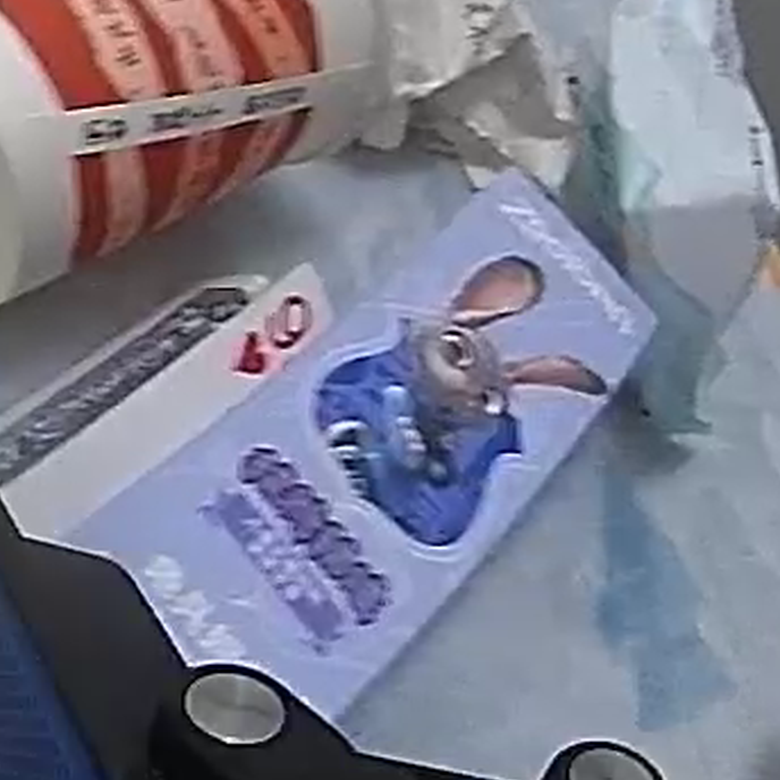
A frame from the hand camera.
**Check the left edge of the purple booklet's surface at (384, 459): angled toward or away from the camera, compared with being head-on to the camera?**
toward

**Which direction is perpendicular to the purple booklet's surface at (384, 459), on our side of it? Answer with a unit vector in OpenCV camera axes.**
[0.51, -0.52, -0.68]

